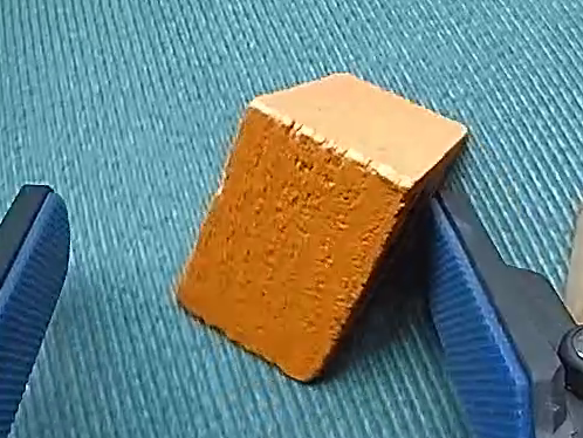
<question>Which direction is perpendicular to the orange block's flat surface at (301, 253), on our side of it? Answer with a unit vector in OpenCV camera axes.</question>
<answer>x=-0.42, y=0.31, z=-0.85</answer>
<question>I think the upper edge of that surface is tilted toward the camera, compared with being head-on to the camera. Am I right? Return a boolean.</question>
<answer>true</answer>
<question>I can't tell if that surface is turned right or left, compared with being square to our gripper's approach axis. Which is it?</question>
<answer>left</answer>
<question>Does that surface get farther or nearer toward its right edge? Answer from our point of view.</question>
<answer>nearer</answer>
